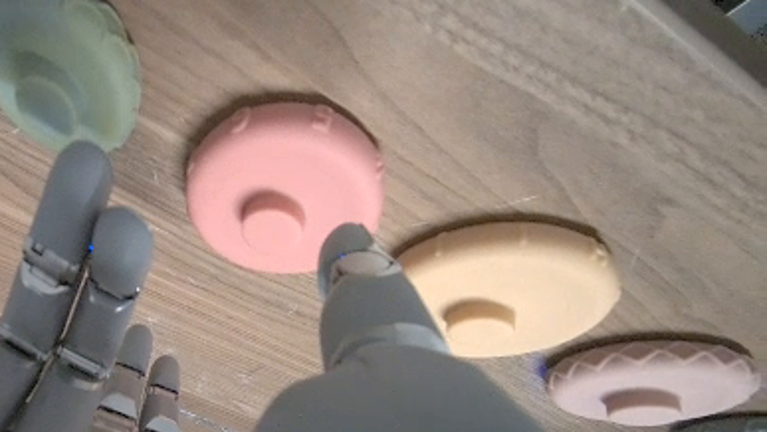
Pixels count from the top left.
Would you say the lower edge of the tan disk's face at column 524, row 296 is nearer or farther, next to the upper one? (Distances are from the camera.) Farther
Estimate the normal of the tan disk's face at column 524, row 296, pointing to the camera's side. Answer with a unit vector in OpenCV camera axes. [0.02, 0.72, -0.69]
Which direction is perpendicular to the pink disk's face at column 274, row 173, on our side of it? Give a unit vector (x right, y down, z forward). [-0.02, 0.70, -0.72]
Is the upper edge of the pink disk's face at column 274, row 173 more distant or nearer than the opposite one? Nearer
